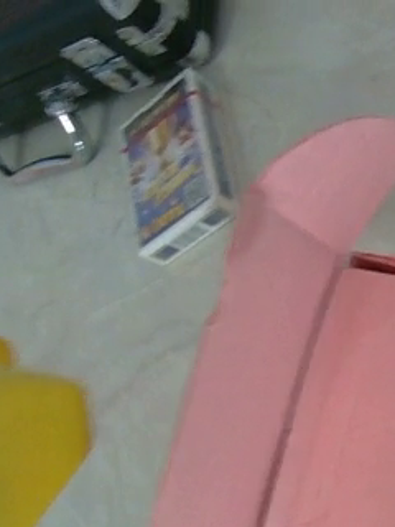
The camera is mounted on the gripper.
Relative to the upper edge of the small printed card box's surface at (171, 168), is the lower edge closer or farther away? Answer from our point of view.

Closer

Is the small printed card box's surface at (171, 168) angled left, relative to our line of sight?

Yes

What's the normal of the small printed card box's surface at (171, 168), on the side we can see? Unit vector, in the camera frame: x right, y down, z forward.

x=-0.74, y=-0.29, z=-0.61

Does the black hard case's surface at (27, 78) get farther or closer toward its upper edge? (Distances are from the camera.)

Closer

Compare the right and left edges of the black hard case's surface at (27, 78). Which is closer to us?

Right

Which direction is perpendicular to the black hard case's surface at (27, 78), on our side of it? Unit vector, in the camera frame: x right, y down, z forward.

x=-0.24, y=0.89, z=-0.39

